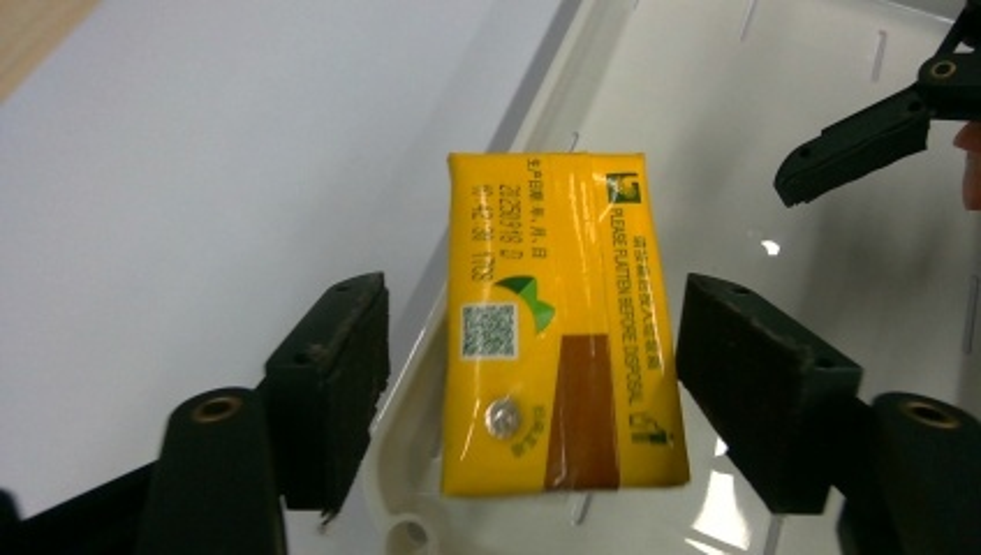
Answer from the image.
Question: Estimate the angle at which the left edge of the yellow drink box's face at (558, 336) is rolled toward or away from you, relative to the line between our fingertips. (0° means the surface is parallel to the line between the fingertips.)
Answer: toward by 2°

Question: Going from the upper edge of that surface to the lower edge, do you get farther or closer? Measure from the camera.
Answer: closer

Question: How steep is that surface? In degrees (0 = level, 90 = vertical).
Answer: 3°

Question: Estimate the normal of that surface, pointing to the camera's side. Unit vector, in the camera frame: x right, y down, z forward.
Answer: (0.04, -0.32, -0.95)

